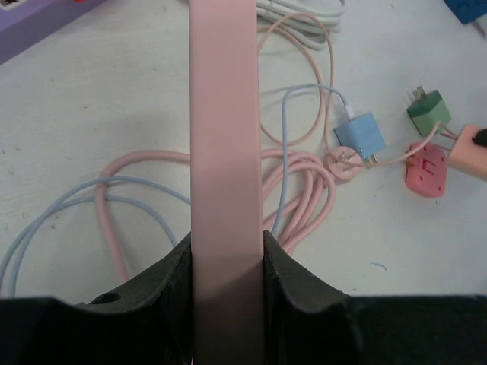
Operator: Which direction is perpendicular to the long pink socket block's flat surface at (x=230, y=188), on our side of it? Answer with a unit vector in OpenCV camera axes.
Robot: (-0.01, -0.07, -1.00)
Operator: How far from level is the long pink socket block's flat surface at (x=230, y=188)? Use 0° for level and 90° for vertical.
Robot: 26°
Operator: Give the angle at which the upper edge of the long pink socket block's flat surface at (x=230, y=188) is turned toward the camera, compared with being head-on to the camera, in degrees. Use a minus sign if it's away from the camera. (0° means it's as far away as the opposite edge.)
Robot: -3
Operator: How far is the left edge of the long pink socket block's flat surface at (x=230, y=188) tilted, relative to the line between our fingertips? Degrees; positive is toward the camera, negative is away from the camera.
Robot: -1
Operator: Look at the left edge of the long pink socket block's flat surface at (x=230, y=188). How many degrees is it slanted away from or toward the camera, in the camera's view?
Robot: 3° away from the camera
